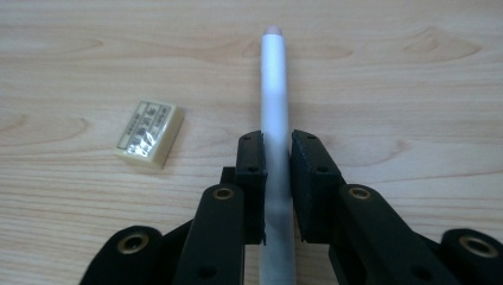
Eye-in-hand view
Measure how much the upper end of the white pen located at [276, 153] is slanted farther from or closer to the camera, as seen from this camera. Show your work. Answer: Ends: upper [271, 26]; lower [281, 284]
Axis, lower to upper (right, down, forward): (0.01, -0.91, 0.40)
Result: farther by 27 deg
